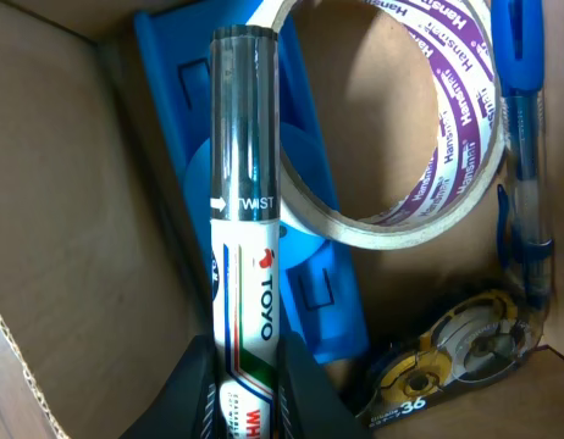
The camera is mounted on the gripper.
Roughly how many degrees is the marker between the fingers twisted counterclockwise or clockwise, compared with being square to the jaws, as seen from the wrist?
1 degree counterclockwise.
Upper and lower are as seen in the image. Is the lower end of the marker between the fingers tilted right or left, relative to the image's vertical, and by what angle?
0 degrees.
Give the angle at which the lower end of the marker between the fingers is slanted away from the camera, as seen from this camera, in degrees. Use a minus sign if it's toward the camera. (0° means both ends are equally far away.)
7
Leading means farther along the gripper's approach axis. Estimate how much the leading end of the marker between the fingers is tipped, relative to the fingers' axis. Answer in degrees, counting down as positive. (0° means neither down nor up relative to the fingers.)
-70
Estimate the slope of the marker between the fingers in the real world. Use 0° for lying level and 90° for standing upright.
8 degrees.
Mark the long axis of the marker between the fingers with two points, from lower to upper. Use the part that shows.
(247,437) and (245,26)
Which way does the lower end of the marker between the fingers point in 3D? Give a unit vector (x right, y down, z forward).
(0.00, 1.00, 0.08)
